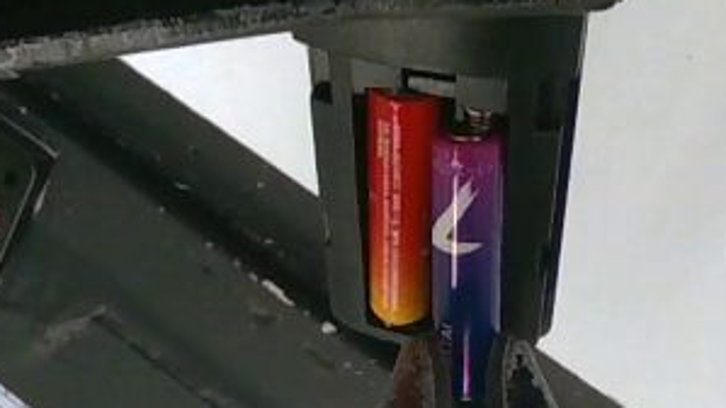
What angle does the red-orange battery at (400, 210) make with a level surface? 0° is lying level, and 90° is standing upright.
20°
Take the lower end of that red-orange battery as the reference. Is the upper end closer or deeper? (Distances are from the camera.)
Closer
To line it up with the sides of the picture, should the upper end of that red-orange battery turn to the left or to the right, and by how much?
Turn it to the right by 1°
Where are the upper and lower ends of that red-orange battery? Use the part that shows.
(398, 90) and (401, 329)
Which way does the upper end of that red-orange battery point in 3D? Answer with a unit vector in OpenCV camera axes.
[-0.03, -0.84, -0.54]
